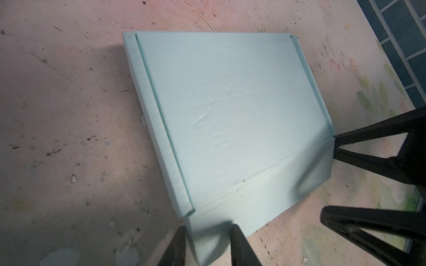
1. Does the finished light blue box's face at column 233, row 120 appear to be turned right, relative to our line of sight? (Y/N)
Y
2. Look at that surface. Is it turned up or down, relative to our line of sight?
up
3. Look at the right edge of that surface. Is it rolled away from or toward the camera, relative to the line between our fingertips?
away from the camera
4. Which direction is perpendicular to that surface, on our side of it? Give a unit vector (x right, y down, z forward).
(0.39, -0.28, -0.87)
